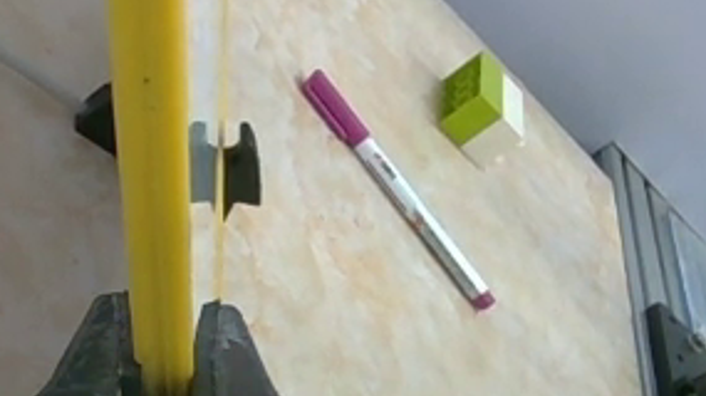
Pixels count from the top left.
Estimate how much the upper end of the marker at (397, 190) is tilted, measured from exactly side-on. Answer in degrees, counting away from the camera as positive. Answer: -4
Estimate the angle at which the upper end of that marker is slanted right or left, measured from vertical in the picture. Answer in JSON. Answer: {"direction": "left", "degrees": 38}
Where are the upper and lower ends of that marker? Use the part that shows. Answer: (308, 77) and (490, 307)
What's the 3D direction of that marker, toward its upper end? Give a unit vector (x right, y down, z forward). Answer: x=-0.61, y=-0.79, z=-0.06
